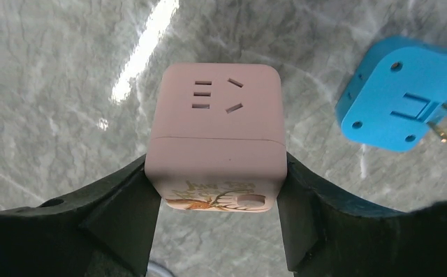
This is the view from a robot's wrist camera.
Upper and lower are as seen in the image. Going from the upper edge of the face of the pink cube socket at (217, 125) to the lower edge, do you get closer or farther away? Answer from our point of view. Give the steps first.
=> Normal (right, down, forward): [-0.03, -0.39, -0.92]
Result: closer
